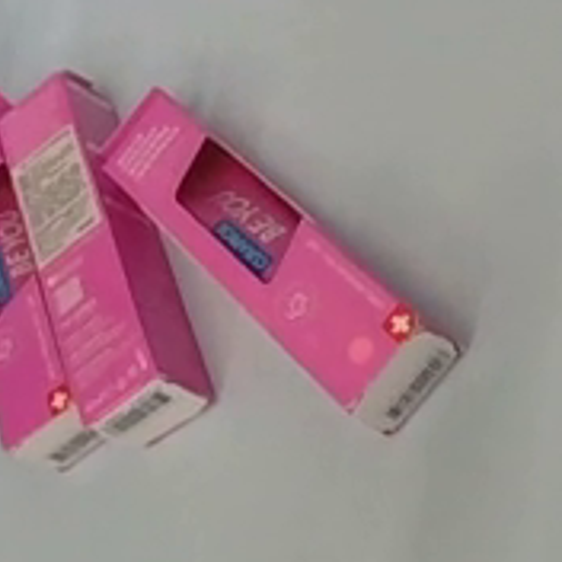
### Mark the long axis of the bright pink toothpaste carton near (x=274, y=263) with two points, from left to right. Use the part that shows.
(x=125, y=120) and (x=422, y=403)

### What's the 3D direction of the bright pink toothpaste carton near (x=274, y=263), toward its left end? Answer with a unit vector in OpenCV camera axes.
x=-0.54, y=-0.52, z=0.67

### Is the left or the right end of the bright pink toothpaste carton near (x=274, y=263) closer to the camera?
the right end

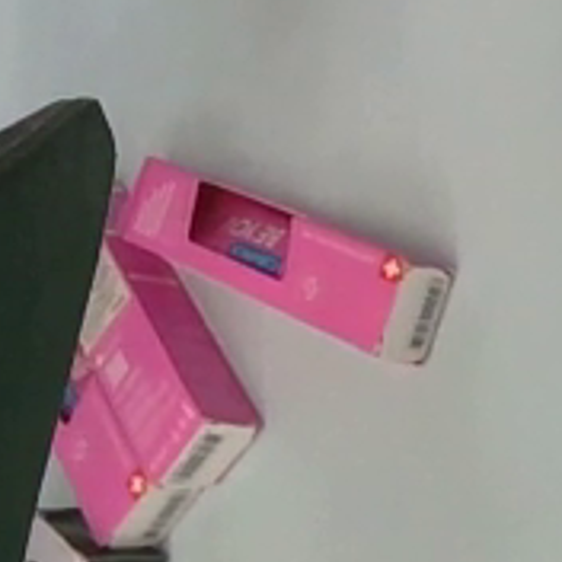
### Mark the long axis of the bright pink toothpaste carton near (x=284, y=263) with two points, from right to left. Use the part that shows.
(x=435, y=332) and (x=131, y=191)

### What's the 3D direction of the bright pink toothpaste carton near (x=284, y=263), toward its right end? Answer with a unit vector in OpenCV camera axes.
x=0.63, y=0.31, z=-0.71

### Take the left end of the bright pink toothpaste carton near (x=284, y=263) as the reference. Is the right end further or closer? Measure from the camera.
closer

